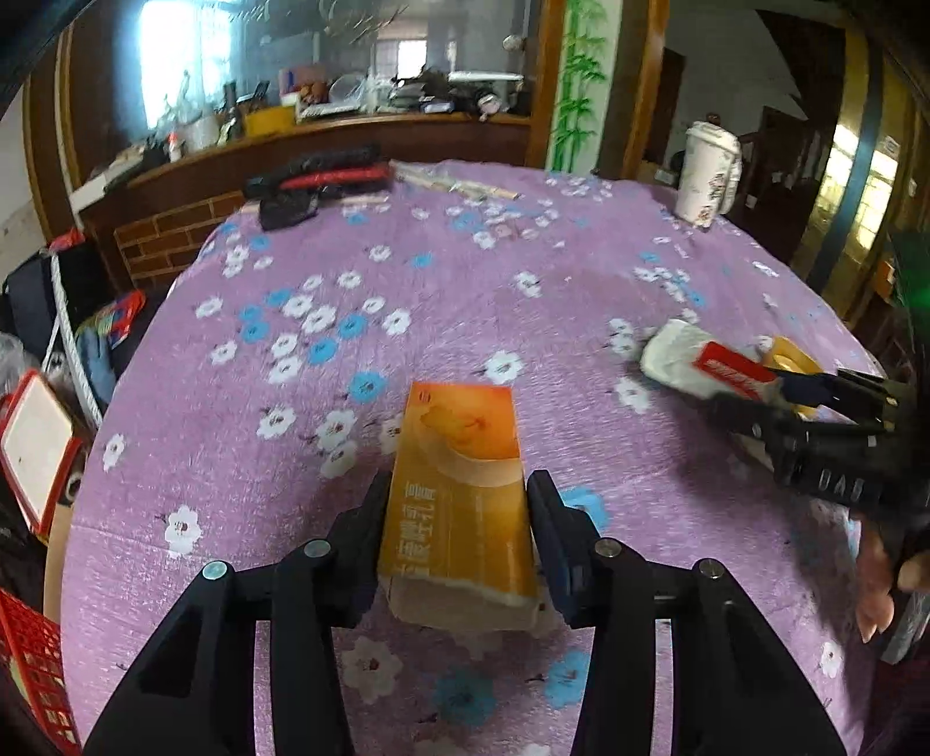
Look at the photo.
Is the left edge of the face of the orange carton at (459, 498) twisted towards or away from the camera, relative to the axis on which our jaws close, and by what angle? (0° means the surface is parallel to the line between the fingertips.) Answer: 8 degrees towards.
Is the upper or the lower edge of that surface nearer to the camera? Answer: Lower.
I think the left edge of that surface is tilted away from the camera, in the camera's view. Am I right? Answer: No.
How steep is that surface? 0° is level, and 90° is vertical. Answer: 8 degrees.
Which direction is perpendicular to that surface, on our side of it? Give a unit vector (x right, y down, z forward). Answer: x=0.16, y=-0.74, z=-0.65
